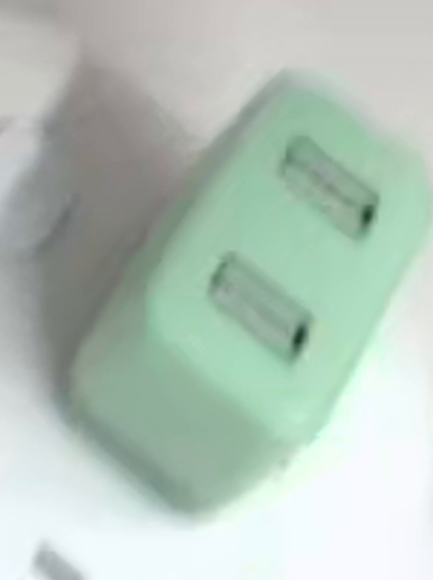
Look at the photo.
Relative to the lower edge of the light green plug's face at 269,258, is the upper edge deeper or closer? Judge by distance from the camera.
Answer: deeper
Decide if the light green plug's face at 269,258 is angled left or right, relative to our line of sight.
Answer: right
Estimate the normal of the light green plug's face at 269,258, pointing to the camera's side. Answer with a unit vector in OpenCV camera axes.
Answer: [0.24, -0.30, -0.92]
